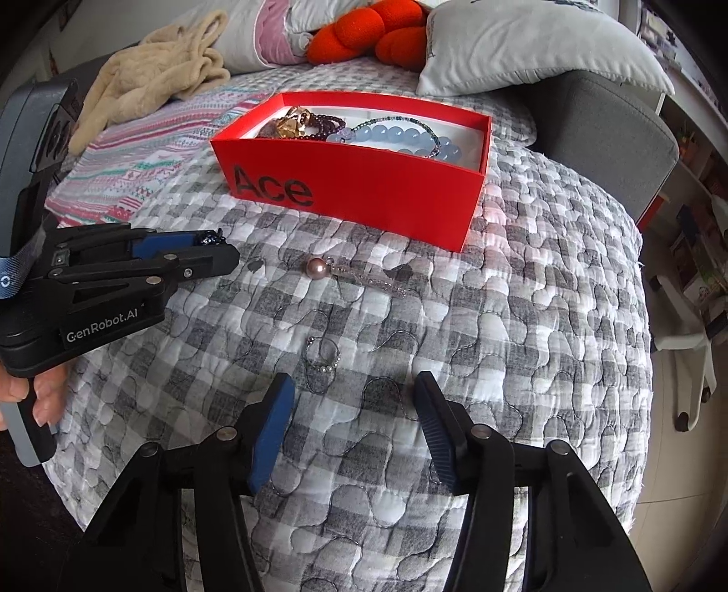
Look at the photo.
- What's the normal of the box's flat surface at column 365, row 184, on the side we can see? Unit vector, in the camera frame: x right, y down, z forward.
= x=-0.39, y=0.80, z=-0.46
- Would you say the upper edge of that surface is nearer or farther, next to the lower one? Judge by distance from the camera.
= nearer
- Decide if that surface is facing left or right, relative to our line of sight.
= left
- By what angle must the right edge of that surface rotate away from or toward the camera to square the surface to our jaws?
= turn it away from the camera by 24°
